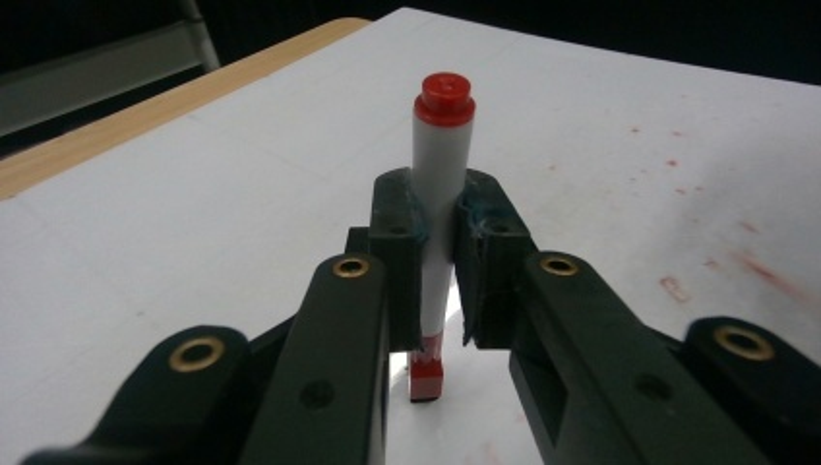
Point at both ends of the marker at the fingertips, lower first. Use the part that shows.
column 429, row 401 and column 445, row 72
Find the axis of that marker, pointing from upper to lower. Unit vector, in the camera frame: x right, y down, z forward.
(-0.01, 0.85, 0.53)
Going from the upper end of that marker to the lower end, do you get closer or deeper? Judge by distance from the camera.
deeper
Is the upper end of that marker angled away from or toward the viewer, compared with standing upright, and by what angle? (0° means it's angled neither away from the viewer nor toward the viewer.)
13° away from the viewer
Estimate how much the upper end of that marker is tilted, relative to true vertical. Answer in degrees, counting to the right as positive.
2
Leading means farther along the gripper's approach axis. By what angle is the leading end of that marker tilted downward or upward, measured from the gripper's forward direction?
75° downward
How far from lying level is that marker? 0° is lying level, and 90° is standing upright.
77°
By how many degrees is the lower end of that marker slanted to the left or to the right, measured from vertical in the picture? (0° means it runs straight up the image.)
3° to the left
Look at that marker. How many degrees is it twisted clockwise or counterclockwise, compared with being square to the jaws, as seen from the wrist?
0°
